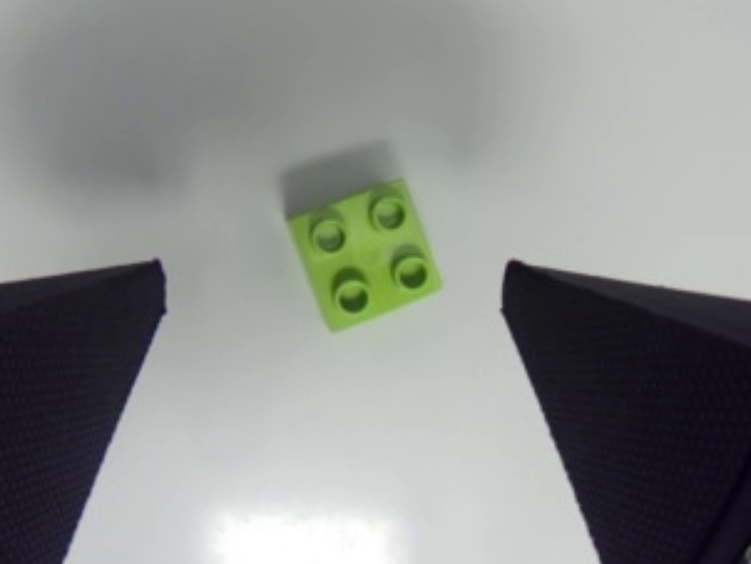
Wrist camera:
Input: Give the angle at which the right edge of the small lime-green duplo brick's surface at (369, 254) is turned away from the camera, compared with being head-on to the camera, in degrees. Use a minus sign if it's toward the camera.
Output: 12
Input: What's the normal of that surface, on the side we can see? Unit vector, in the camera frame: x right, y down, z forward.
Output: (0.23, 0.05, -0.97)
